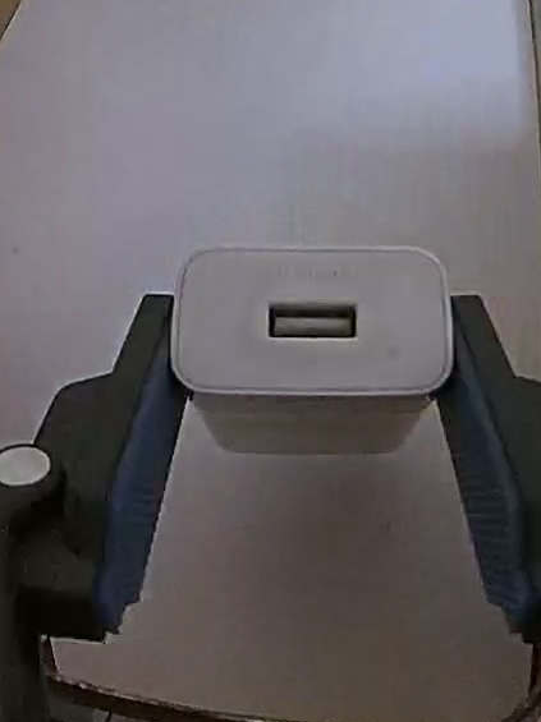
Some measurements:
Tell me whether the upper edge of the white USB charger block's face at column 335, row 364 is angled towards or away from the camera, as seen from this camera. away
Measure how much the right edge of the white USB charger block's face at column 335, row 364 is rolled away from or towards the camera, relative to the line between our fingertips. towards by 3°
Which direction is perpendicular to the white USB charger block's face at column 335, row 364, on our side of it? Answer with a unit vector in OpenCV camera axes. (-0.08, -0.39, -0.92)
